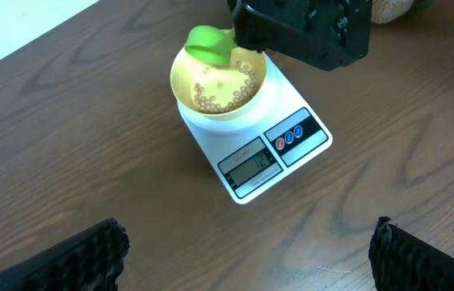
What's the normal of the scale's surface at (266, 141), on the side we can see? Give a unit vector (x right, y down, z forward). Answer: x=-0.14, y=-0.23, z=-0.96
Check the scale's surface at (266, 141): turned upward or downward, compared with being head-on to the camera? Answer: Up
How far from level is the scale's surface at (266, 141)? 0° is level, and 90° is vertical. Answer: 6°
